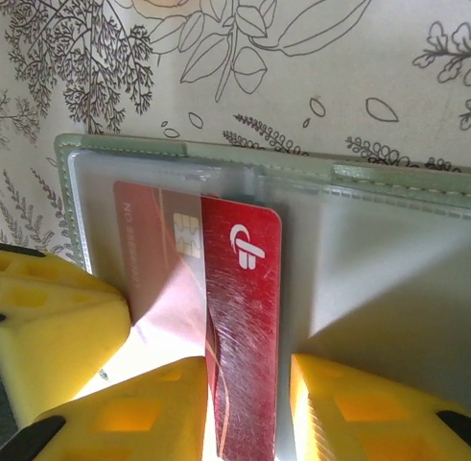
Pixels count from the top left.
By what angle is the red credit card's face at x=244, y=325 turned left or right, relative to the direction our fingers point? Left by 32 degrees.
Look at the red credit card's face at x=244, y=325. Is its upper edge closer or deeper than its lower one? Closer.
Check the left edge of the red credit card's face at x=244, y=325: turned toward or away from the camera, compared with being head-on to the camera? Away.
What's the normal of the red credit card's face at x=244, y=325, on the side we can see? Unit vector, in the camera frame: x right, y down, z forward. (-0.54, 0.33, -0.78)
